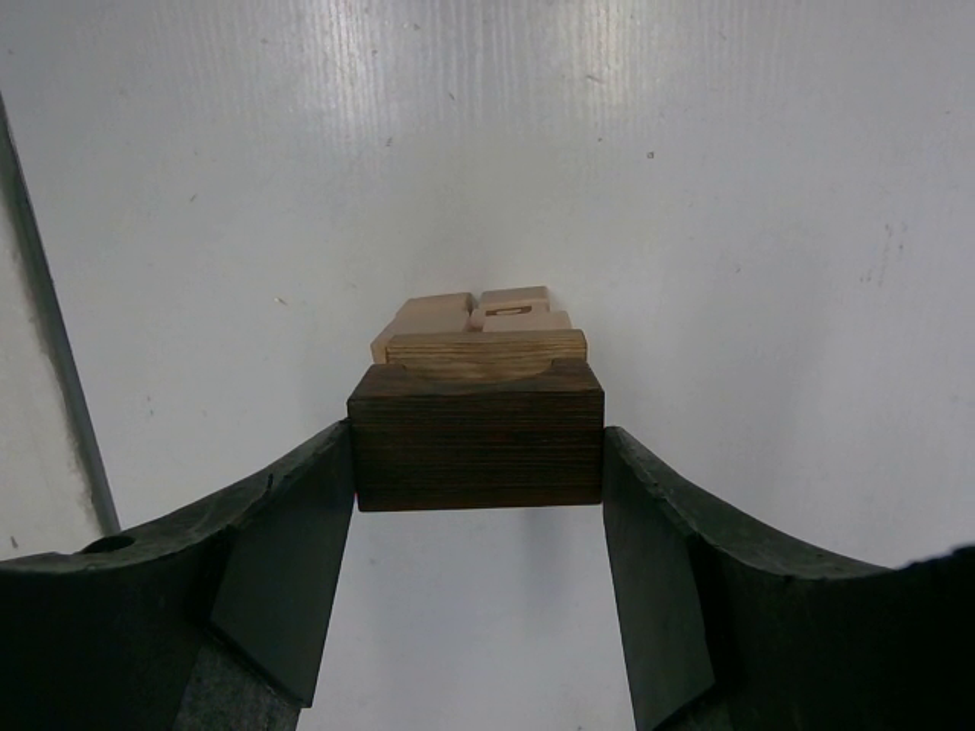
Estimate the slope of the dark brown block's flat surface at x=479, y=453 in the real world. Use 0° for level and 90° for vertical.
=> 8°.
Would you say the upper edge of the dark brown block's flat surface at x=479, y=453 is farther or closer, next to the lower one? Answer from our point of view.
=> Closer.
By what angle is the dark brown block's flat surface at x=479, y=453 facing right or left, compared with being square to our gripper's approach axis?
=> Right by 1°.
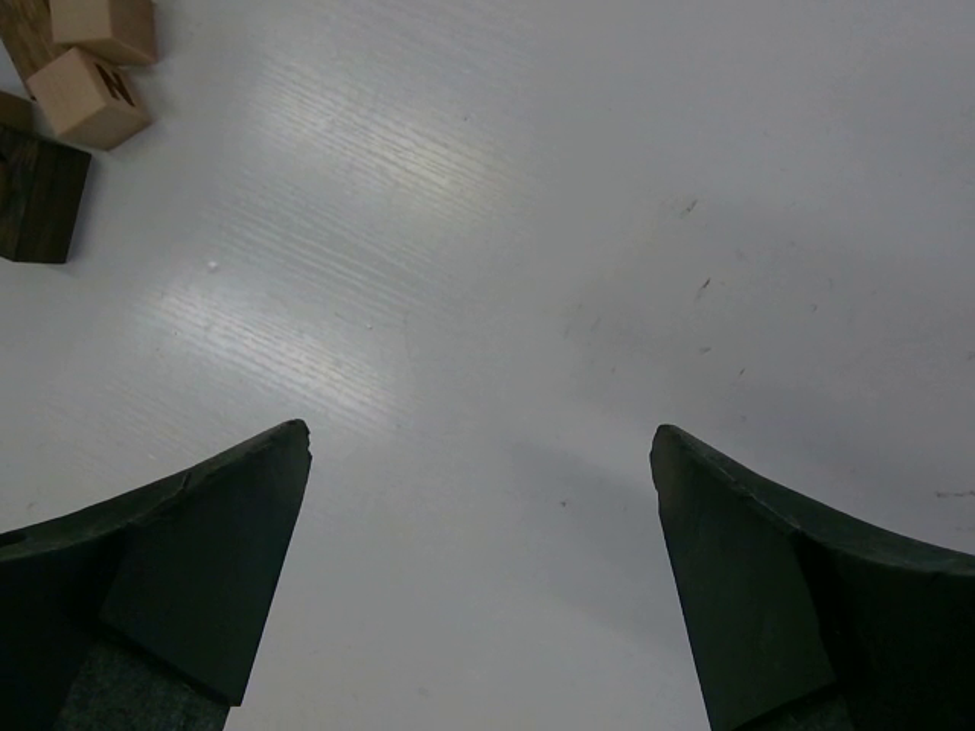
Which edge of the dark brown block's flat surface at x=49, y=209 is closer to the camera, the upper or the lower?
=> Upper.
